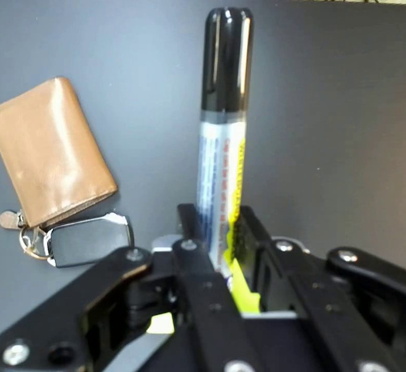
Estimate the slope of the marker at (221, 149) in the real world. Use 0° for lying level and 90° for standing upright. 24°
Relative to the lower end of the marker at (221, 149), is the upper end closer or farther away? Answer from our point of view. closer
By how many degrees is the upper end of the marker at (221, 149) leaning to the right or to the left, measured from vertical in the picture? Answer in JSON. {"direction": "right", "degrees": 3}
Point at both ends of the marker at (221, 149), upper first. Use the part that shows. (229, 7) and (214, 280)
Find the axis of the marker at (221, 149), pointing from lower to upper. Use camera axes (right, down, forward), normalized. x=0.04, y=-0.95, z=-0.29
